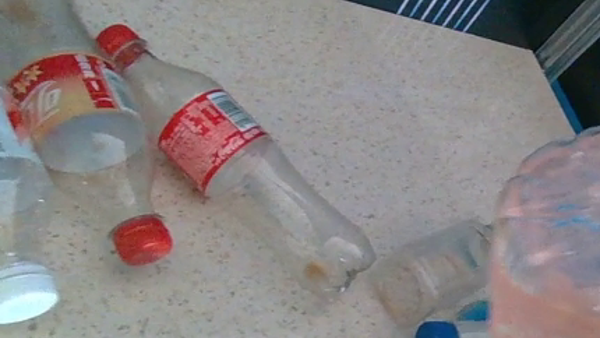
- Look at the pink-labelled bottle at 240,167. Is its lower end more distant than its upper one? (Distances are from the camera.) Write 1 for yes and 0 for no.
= 0
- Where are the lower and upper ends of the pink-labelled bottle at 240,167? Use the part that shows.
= 351,282 and 106,28
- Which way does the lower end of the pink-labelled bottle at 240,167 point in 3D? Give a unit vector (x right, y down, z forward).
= [0.67, 0.73, -0.11]
